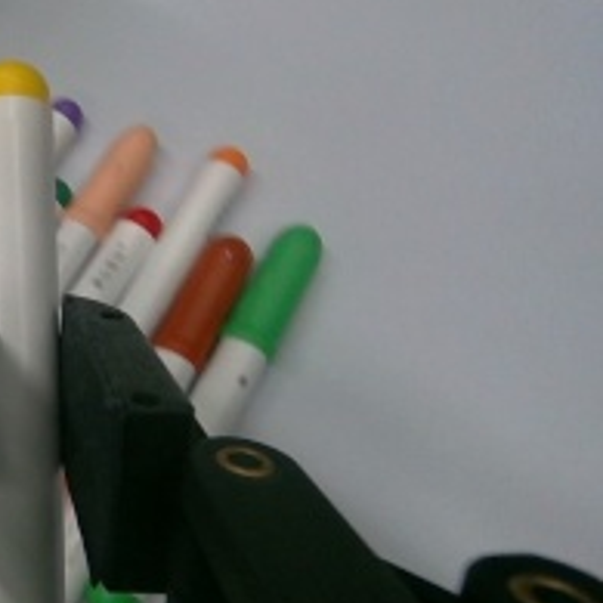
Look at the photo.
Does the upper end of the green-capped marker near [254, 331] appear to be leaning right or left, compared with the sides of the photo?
Right.
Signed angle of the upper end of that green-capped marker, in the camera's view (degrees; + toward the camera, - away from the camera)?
-25
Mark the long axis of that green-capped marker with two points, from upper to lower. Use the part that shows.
[306, 226] and [204, 430]
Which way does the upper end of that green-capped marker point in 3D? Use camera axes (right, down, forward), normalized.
[0.35, -0.81, 0.46]
